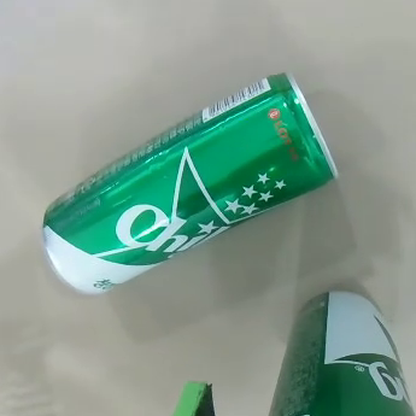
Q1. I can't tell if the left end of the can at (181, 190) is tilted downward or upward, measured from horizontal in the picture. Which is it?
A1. Downward

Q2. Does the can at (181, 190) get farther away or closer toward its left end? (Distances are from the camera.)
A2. Farther away

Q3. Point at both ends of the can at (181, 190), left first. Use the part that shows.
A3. (53, 268) and (314, 120)

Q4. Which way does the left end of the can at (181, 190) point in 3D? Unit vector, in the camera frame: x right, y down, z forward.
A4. x=-0.85, y=0.45, z=0.27

